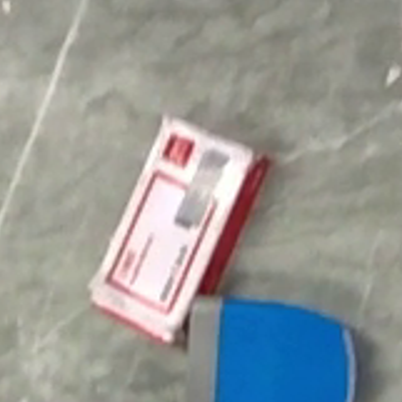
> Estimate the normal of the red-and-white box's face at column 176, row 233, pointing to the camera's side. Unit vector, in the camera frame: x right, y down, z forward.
x=-0.36, y=-0.11, z=-0.93
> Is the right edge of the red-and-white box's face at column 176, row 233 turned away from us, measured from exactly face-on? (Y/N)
N
